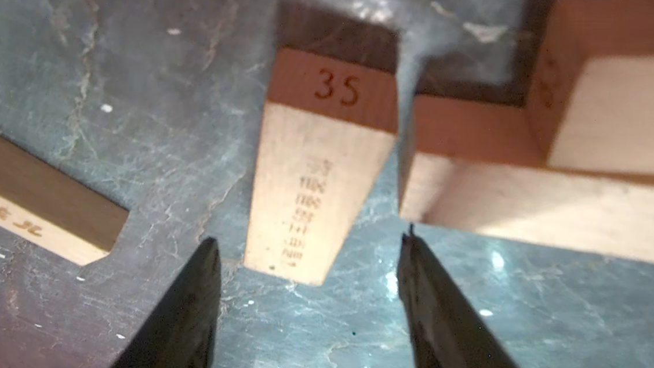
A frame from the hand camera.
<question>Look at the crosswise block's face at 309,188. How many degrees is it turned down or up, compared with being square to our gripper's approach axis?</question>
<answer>14 degrees down.</answer>
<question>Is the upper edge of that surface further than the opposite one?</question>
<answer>Nope.</answer>
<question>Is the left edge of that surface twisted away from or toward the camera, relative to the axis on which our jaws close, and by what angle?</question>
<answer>9 degrees away from the camera.</answer>
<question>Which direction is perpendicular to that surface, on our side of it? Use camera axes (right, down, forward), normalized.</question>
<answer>(-0.13, 0.85, -0.51)</answer>
